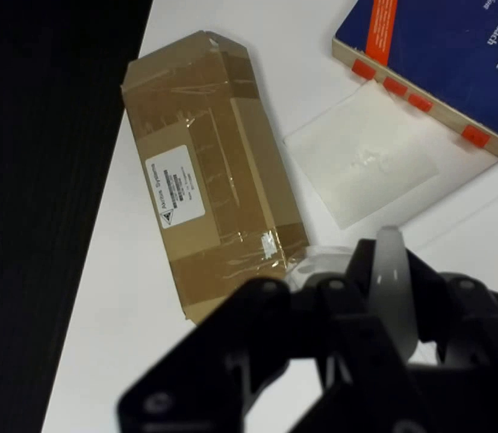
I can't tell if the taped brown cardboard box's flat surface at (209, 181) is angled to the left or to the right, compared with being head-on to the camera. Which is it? Left.
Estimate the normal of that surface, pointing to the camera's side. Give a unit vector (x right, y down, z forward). [-0.31, -0.04, -0.95]
